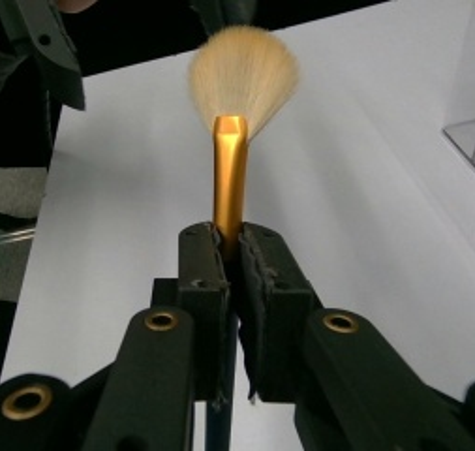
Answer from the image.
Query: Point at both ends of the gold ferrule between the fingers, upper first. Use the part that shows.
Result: x=231, y=117 and x=227, y=260
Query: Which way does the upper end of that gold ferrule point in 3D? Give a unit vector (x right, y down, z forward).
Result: x=0.04, y=-0.91, z=-0.40
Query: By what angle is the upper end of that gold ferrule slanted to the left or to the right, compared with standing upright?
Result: 13 degrees to the right
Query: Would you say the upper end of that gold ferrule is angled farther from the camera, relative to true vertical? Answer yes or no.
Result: yes
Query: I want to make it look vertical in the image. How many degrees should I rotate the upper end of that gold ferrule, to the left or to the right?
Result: turn it 2 degrees to the left
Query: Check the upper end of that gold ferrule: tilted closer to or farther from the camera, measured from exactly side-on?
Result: closer to the camera
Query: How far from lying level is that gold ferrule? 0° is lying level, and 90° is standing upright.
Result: 65 degrees
